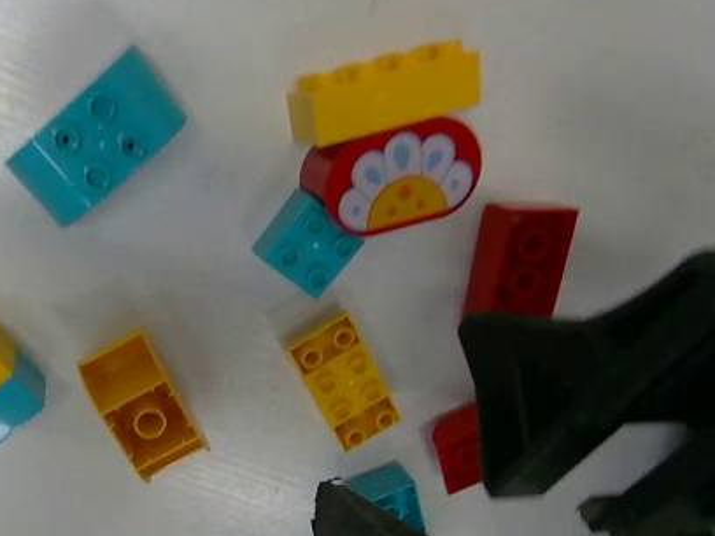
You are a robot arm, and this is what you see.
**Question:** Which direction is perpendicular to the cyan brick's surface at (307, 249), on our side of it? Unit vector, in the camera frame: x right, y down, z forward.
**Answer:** x=0.33, y=0.26, z=-0.91

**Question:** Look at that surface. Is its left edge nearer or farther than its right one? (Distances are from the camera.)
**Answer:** Nearer

